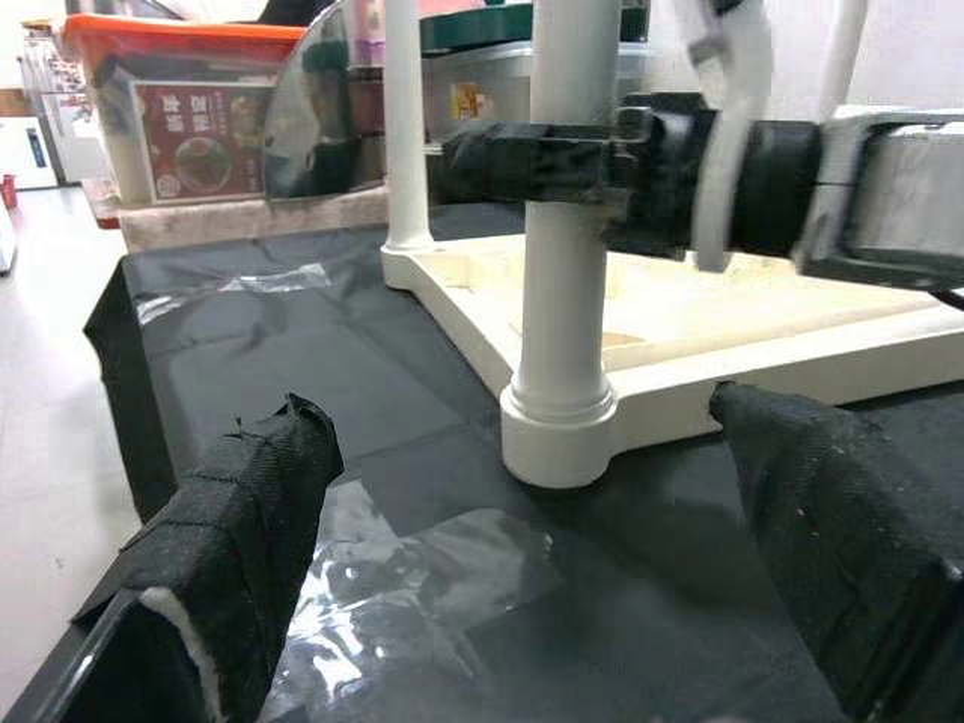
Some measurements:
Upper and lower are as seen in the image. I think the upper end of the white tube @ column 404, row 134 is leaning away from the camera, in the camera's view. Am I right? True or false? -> False
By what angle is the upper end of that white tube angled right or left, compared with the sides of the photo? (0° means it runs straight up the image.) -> 3 deg left
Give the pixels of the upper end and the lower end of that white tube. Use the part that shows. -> column 398, row 0 and column 409, row 251
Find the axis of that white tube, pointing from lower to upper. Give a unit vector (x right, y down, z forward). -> (0.01, -0.87, -0.50)
